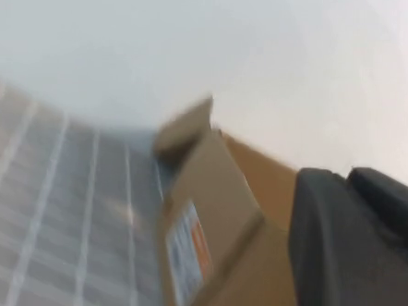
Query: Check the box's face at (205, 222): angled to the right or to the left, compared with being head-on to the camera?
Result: left
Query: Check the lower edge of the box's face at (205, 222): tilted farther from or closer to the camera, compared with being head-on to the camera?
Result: closer
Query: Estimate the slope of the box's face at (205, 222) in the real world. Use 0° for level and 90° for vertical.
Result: 86 degrees
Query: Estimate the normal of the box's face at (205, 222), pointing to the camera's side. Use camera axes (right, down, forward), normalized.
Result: x=-0.82, y=-0.49, z=-0.31
